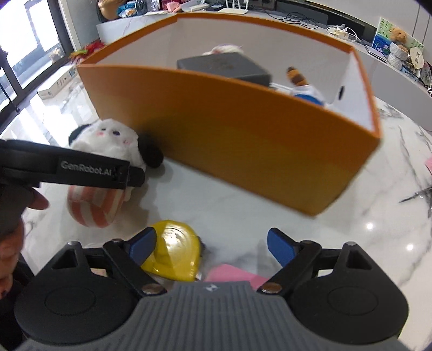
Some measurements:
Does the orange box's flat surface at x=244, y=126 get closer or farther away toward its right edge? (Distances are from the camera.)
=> closer
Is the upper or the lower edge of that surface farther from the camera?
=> lower
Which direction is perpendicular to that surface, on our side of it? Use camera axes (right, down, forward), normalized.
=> [-0.45, 0.74, -0.51]
